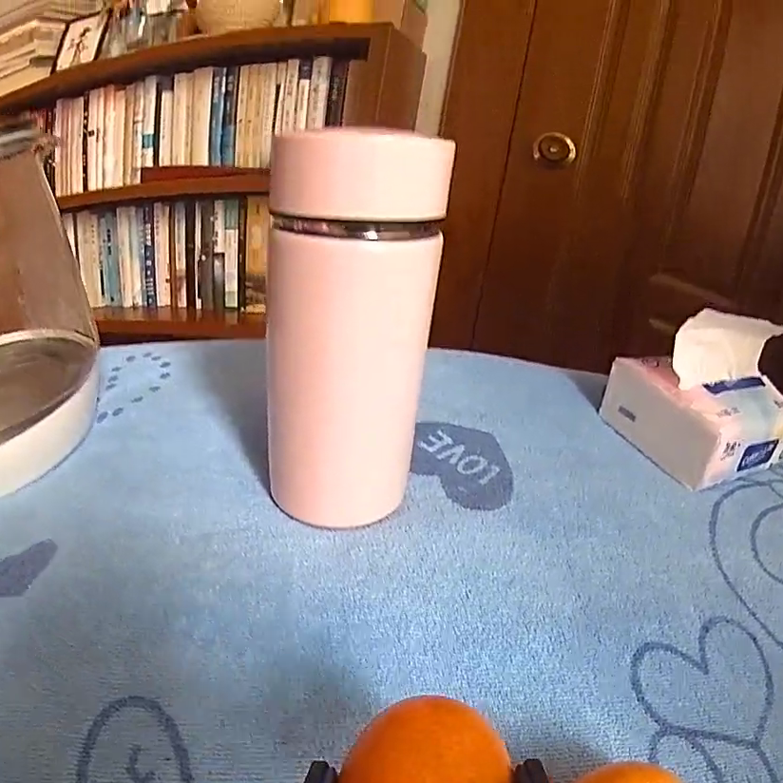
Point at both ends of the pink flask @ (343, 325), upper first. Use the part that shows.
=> (362, 125) and (332, 529)
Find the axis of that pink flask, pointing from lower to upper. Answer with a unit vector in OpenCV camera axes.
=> [0.09, -0.89, -0.44]
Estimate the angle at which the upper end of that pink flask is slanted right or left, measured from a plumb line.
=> 1 degree left.
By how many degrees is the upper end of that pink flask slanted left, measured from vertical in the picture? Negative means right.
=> -4
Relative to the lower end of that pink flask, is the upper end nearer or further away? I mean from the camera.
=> Nearer.
